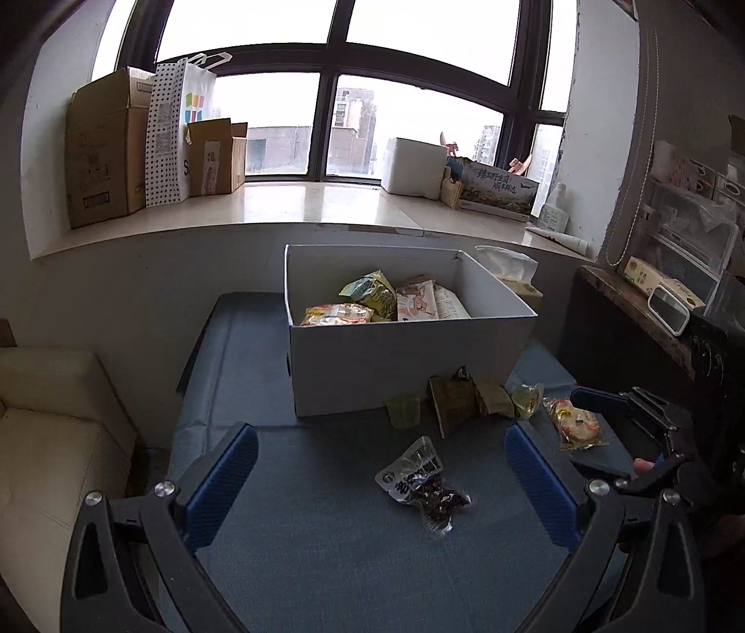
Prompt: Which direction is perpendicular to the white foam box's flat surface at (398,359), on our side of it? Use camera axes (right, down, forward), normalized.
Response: (0.26, 0.54, -0.80)

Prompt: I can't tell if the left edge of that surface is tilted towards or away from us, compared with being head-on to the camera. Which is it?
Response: Towards.

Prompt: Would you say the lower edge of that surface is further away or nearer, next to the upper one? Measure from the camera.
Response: Further away.

